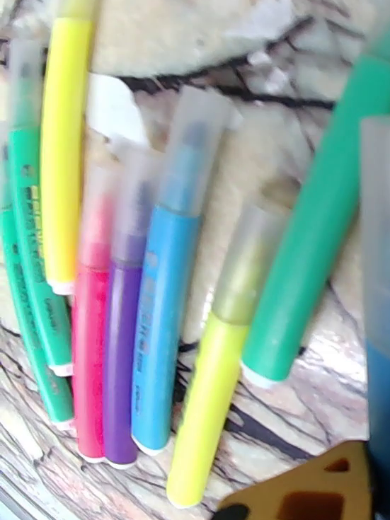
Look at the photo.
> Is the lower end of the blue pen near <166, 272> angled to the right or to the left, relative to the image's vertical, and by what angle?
9 degrees to the left.
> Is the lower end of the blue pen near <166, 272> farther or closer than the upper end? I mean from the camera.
Farther.
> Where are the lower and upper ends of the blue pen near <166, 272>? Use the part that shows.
<149, 454> and <208, 91>
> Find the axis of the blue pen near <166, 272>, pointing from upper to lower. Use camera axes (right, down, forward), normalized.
x=-0.20, y=0.91, z=0.35
